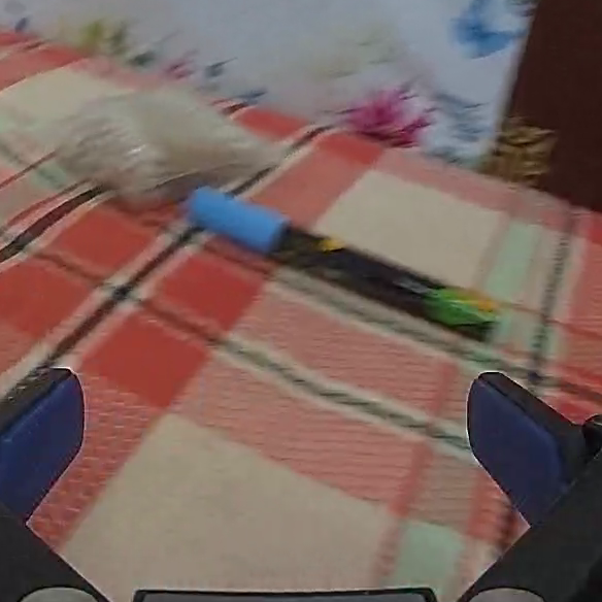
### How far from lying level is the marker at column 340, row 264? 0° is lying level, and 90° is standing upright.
1°

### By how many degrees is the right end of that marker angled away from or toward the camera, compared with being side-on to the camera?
7° toward

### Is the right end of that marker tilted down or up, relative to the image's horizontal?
Down

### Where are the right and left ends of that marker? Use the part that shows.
column 496, row 327 and column 184, row 200

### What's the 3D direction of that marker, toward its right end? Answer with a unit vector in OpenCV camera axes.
[0.91, 0.38, -0.15]

